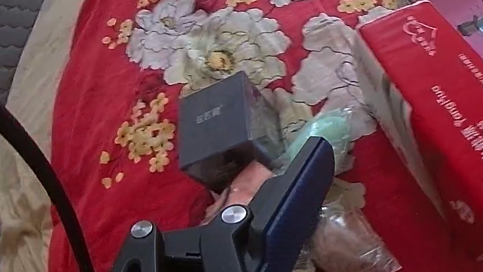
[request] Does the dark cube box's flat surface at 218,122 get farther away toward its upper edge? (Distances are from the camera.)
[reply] yes
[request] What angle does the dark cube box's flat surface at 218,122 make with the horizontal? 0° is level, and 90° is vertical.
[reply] 5 degrees
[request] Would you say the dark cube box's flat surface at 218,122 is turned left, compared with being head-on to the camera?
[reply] yes
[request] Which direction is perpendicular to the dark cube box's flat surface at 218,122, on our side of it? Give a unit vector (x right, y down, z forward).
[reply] (-0.52, -0.44, -0.73)
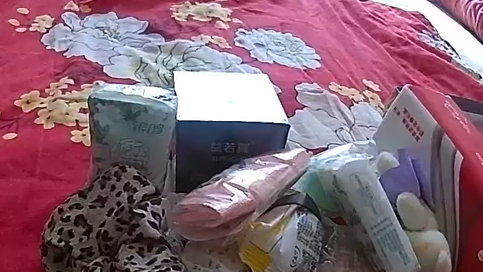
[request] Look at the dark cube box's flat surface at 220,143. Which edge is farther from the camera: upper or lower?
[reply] lower
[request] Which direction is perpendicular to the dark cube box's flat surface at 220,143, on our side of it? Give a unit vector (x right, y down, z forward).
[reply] (0.13, 0.52, -0.84)
